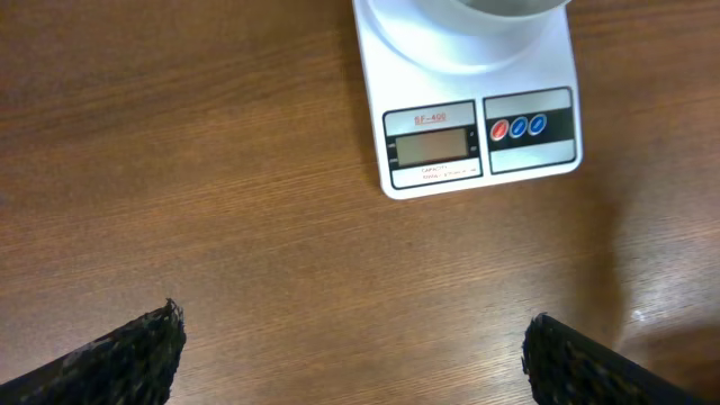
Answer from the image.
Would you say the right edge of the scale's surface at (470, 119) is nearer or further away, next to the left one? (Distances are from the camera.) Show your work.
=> Normal (right, down, forward): (0.09, 0.08, -0.99)
Result: further away
